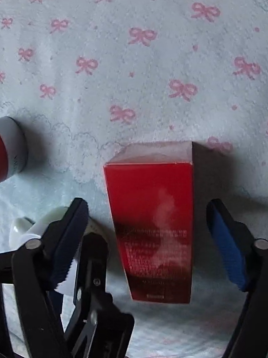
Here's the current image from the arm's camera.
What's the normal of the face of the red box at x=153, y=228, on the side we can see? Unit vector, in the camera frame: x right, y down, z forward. x=-0.26, y=0.38, z=-0.89
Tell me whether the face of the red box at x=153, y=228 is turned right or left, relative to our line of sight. left
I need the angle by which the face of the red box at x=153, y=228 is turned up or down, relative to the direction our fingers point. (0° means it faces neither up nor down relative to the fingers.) 0°
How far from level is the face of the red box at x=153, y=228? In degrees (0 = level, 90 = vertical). 2°
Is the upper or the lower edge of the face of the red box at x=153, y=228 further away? lower
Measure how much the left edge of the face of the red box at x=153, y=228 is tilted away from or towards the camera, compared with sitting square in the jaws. away by 12°
